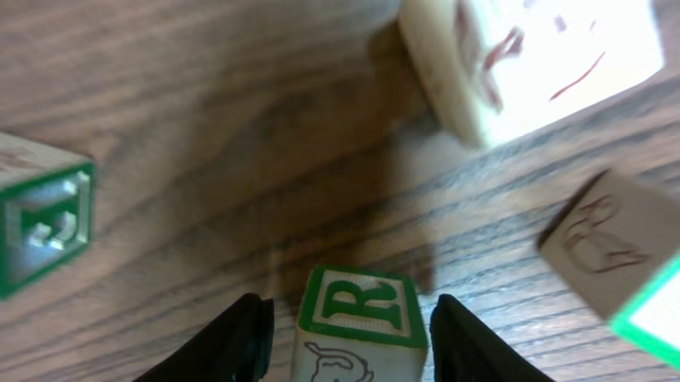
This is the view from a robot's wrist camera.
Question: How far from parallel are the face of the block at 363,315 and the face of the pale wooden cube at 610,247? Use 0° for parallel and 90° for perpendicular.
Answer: 68°

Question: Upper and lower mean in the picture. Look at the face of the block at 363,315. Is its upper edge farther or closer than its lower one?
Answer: farther

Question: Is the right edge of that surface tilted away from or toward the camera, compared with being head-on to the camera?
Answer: away from the camera

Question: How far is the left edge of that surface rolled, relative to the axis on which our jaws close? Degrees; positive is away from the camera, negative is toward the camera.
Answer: -7

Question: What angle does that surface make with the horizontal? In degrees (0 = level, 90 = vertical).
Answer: 86°

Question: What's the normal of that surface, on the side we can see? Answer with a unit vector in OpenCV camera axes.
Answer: (0.13, -0.92, -0.38)

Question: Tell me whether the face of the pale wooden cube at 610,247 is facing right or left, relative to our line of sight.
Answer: left

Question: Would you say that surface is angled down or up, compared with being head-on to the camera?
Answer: up

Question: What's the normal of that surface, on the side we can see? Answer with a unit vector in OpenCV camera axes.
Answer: (-0.87, -0.48, -0.12)

